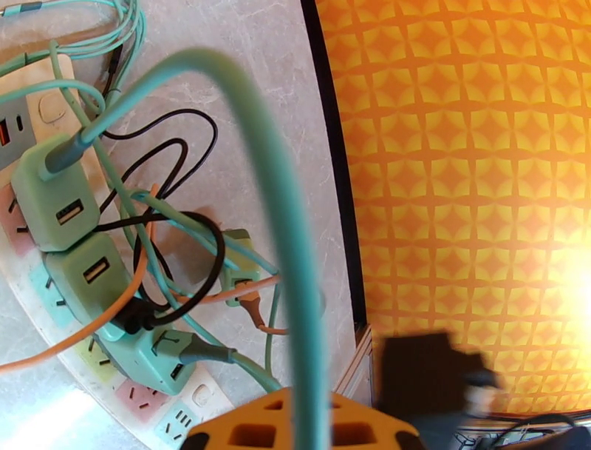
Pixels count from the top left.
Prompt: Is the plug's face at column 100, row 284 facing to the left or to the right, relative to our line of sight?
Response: right

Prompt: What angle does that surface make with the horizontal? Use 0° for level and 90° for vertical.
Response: 8°

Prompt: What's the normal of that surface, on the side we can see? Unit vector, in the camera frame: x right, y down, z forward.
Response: (0.80, -0.12, -0.59)

